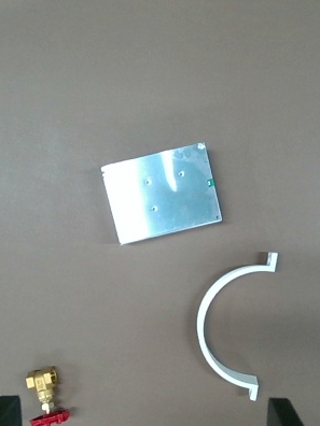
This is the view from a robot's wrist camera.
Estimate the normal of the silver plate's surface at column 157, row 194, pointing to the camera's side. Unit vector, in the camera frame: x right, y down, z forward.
[-0.01, 0.00, -1.00]
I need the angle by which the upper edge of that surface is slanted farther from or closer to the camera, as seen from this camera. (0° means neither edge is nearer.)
3° farther from the camera
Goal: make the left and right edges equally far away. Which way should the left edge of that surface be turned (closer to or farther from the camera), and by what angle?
turn it 1° closer to the camera
